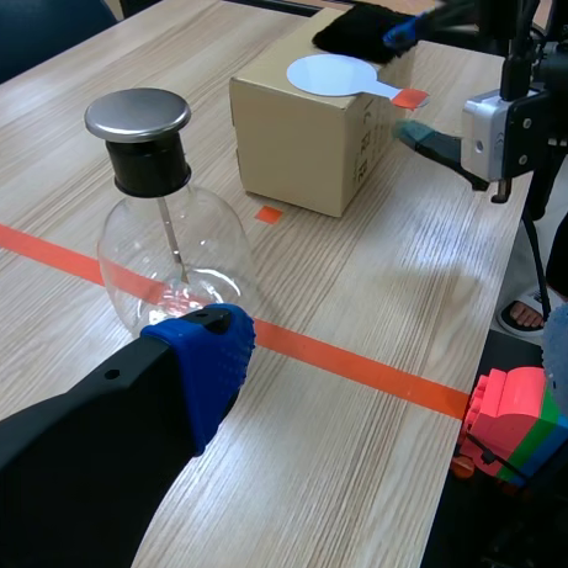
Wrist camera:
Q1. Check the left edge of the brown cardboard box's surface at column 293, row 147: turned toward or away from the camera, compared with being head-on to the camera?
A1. Away.

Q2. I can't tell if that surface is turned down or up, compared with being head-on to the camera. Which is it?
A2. Down.

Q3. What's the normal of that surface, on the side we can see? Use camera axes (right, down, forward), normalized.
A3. x=-0.46, y=0.67, z=-0.59

